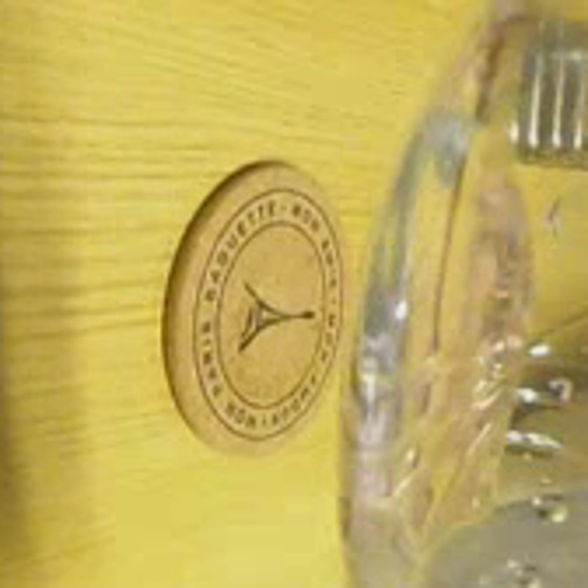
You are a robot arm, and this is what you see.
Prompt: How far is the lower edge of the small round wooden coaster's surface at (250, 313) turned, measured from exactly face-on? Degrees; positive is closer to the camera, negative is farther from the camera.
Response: -1

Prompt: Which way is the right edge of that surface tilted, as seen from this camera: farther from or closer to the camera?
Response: farther

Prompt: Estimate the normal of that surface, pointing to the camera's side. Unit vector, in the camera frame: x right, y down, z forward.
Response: (0.83, -0.01, -0.56)

